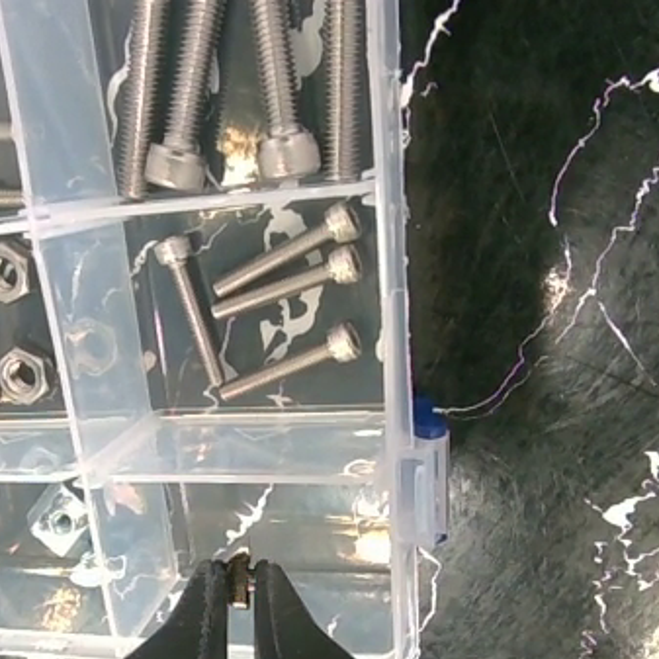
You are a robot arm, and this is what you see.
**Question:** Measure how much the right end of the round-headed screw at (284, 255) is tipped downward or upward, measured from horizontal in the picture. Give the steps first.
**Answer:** Ends: right (357, 216); left (214, 292)
Result: upward by 28 deg

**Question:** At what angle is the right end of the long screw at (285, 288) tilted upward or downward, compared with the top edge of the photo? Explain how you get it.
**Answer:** Ends: right (359, 261); left (213, 314)
Result: upward by 20 deg

